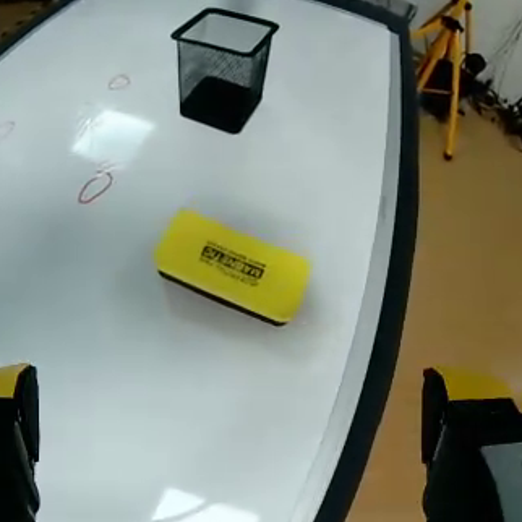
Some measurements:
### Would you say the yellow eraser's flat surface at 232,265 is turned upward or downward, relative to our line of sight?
Up.

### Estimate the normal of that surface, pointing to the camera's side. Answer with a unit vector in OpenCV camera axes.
x=0.13, y=-0.38, z=-0.92

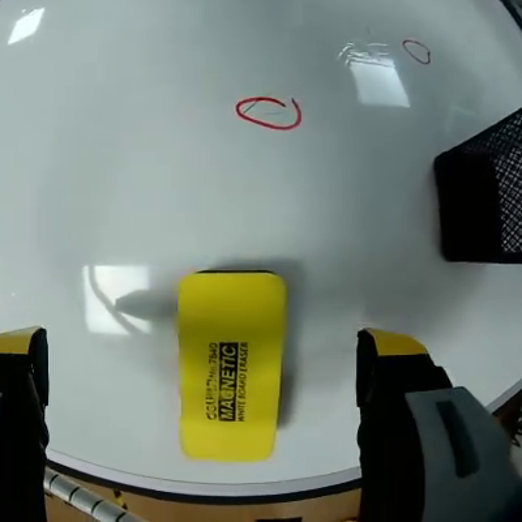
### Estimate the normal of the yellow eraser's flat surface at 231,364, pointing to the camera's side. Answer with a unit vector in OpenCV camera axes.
x=0.06, y=0.03, z=-1.00

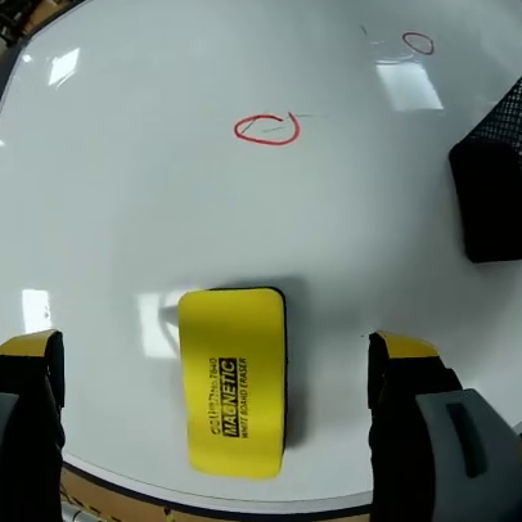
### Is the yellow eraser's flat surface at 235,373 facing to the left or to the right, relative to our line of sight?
Left.

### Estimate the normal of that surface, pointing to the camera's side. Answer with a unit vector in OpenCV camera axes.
x=-0.15, y=-0.05, z=-0.99

